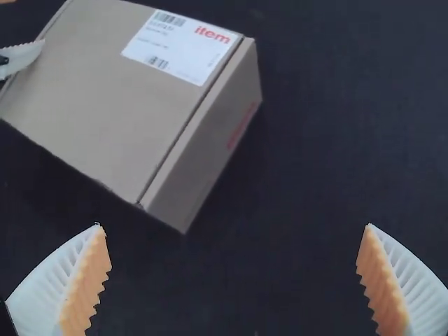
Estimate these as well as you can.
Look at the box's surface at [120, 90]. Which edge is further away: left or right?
The left edge
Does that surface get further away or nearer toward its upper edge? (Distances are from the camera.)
Further away
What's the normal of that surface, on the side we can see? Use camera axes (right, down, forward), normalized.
(-0.15, -0.33, -0.93)
